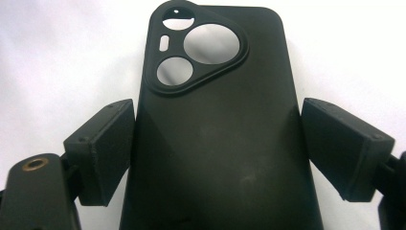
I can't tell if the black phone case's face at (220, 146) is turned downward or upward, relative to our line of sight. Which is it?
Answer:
upward
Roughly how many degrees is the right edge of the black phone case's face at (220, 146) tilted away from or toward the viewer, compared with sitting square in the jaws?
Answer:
1° toward the viewer
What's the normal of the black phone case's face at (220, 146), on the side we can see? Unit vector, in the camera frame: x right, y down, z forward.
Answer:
[0.00, -0.39, -0.92]
